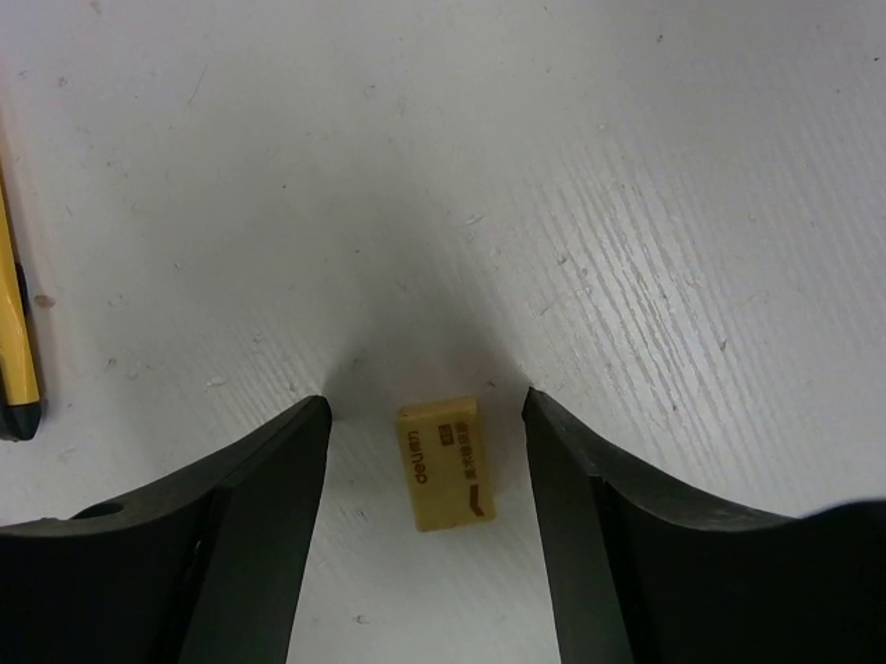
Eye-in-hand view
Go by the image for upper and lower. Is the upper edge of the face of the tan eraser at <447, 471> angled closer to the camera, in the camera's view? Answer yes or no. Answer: Yes
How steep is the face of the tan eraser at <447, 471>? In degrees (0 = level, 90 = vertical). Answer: 1°
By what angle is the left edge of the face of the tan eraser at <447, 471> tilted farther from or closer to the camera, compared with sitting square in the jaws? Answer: 2° farther
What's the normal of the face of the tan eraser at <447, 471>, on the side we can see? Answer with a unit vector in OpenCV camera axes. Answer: (-0.05, 0.15, -0.99)
